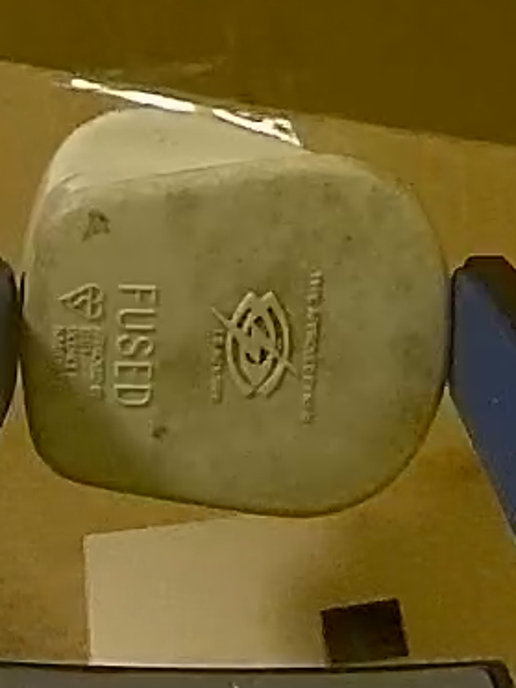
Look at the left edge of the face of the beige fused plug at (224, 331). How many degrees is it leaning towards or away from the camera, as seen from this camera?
7 deg towards
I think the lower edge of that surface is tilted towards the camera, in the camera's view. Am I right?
no
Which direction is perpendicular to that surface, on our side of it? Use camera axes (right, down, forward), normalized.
(0.14, 0.20, -0.97)
